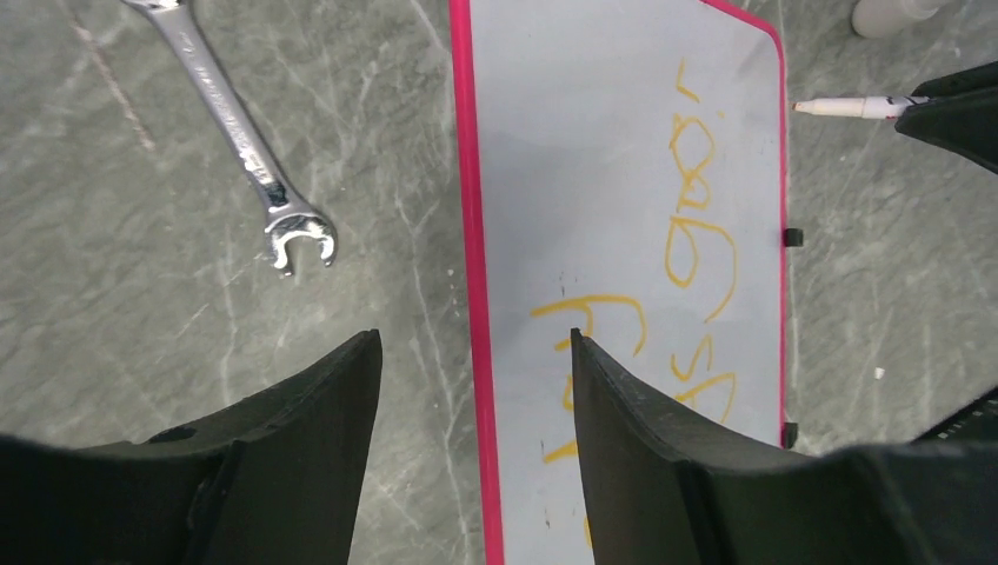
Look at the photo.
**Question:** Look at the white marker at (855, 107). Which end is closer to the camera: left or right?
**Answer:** The right end.

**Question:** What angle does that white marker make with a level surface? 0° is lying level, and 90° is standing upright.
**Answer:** 51 degrees.

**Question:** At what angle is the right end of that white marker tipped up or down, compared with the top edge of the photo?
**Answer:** 0 degrees.

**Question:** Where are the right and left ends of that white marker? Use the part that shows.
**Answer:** (926, 107) and (792, 107)

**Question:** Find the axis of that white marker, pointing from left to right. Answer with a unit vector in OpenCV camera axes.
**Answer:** (0.73, 0.22, -0.64)

